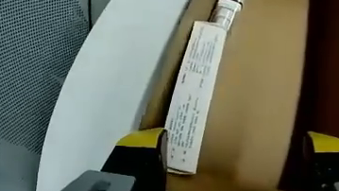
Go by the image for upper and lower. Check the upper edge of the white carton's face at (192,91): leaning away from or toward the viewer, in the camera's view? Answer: away
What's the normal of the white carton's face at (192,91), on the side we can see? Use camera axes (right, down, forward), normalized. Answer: x=-0.16, y=-0.20, z=-0.97
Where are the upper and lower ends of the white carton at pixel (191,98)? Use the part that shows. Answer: (209,23) and (177,173)
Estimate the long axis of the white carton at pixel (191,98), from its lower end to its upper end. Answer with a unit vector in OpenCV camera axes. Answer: x=0.25, y=-0.96, z=0.15
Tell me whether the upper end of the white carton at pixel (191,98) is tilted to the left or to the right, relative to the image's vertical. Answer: right
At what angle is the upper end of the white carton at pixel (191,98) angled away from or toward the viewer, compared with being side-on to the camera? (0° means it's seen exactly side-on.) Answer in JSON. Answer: {"direction": "away", "degrees": 11}
